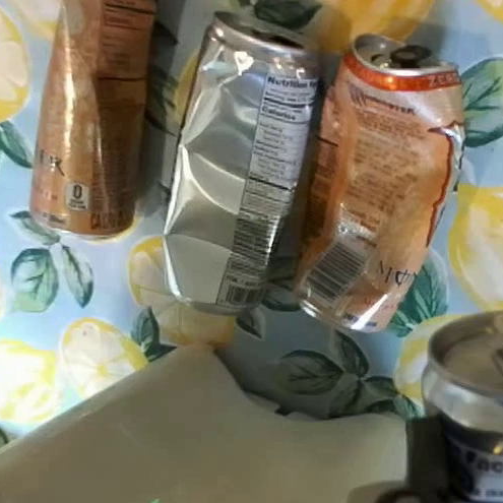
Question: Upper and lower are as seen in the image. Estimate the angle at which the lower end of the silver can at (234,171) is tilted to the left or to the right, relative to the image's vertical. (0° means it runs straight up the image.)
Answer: left by 12°

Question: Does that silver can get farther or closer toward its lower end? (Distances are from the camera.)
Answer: farther

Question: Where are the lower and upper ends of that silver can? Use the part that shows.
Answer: (206,310) and (265,21)

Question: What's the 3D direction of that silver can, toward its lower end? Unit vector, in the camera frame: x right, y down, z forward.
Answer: (-0.21, 0.86, 0.47)

